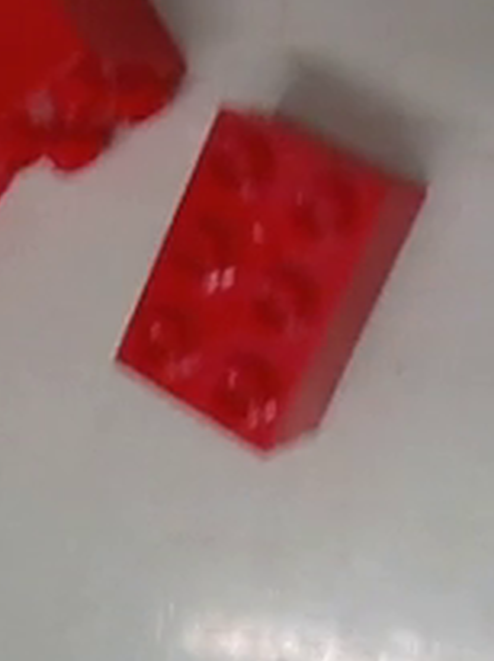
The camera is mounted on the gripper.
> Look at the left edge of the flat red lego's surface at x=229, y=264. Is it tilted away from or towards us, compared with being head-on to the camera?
away
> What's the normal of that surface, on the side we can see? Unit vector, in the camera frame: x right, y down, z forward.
(-0.47, 0.10, -0.88)
